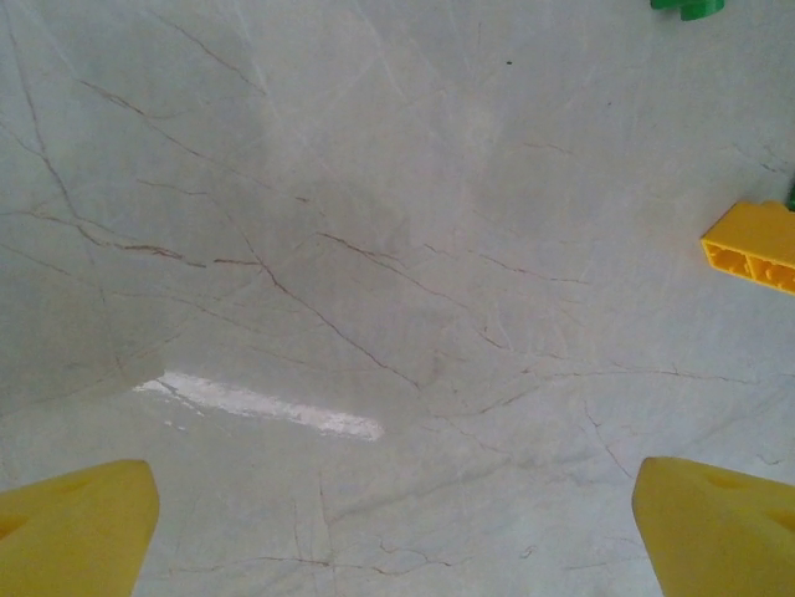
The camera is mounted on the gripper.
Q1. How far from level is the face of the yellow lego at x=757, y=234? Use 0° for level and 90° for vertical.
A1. 83°

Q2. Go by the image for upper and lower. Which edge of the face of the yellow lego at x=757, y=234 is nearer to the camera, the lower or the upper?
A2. Lower

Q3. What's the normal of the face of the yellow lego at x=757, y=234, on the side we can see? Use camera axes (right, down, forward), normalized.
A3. [-0.47, -0.63, -0.62]

